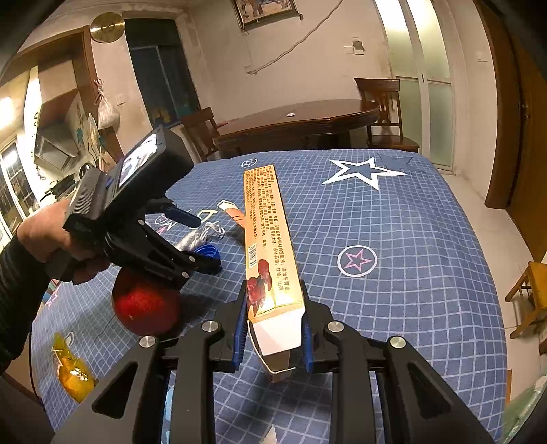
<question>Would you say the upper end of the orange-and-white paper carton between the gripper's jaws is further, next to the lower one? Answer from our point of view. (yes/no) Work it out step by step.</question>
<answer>Ends: upper x=261, y=166; lower x=282, y=362
Axis, lower to upper (right, down, forward): (-0.09, -0.64, 0.76)
Result: yes</answer>
